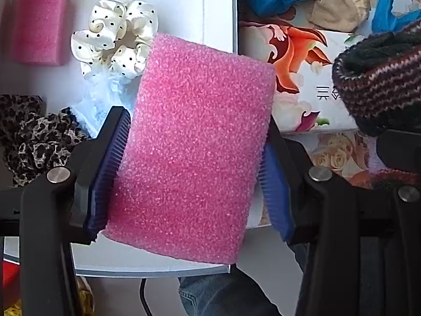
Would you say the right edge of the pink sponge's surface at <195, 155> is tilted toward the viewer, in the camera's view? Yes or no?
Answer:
no
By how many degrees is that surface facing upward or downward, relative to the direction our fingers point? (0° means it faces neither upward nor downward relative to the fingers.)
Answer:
34 degrees upward
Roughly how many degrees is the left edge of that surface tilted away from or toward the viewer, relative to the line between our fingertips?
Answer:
7 degrees toward the viewer
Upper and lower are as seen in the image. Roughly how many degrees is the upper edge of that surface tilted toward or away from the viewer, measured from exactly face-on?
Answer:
3 degrees toward the viewer
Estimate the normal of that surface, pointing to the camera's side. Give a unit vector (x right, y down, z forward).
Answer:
(0.20, 0.06, -0.98)
